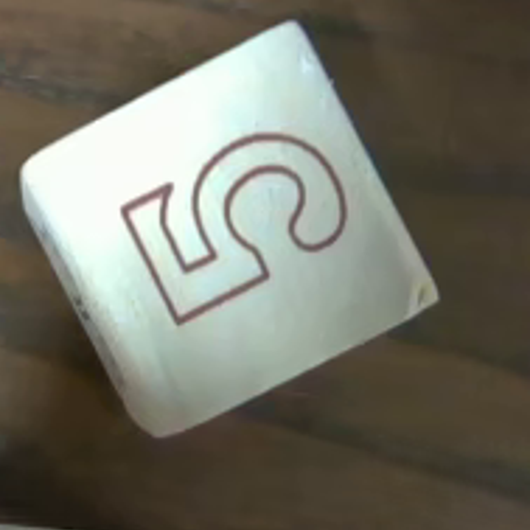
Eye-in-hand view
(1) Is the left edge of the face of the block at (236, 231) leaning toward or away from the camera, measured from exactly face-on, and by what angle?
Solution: 10° toward
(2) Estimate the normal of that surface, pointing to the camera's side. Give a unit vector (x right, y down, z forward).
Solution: x=0.20, y=-0.09, z=-0.98
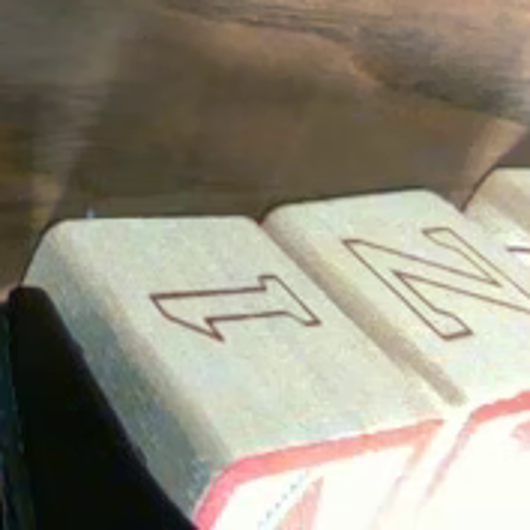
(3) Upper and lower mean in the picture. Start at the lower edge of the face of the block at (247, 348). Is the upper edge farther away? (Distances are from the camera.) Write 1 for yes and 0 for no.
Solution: 1
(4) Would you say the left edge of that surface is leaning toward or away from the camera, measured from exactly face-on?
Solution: Toward
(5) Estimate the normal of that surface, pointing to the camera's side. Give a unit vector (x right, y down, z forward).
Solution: x=0.42, y=-0.75, z=-0.52
